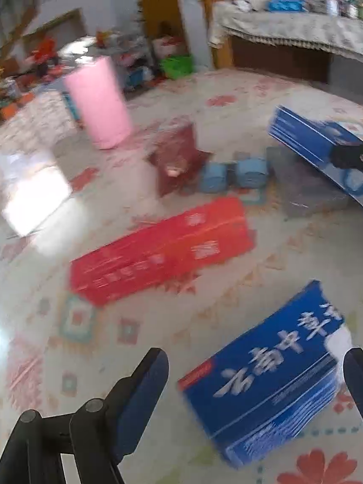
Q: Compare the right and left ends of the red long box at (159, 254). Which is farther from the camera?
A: the left end
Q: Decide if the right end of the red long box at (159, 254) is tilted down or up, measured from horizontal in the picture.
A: up
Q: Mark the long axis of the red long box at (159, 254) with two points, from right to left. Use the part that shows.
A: (249, 220) and (73, 293)
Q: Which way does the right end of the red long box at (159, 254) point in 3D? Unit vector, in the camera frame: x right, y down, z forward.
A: x=0.92, y=-0.35, z=-0.15
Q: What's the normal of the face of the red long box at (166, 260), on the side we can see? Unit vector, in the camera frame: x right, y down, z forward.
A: x=0.14, y=0.70, z=-0.70
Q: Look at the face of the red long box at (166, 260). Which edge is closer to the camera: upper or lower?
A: the upper edge
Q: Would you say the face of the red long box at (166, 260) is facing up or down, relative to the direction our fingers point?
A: down
